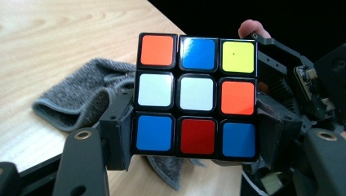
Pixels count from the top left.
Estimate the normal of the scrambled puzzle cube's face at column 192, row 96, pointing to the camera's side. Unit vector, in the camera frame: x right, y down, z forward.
[-0.05, -0.07, -1.00]
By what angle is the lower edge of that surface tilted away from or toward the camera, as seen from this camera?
4° toward
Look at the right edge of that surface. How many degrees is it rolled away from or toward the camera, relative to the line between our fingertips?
3° toward
